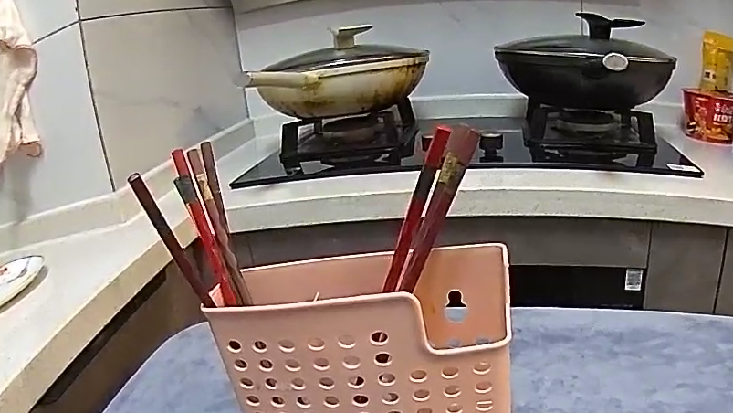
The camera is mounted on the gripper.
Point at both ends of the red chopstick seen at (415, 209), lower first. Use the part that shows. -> (387, 293) and (445, 126)
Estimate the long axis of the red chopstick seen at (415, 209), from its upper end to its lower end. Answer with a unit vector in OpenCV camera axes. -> (-0.27, 0.93, 0.23)
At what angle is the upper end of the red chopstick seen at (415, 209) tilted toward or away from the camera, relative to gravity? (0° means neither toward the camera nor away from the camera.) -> 4° away from the camera
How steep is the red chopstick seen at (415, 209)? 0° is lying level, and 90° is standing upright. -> 65°
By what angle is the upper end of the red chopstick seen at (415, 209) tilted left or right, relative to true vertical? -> 24° right
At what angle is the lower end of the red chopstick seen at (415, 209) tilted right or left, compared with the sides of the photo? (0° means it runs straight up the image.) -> 19° left
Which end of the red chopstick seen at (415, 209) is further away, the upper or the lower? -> the lower end
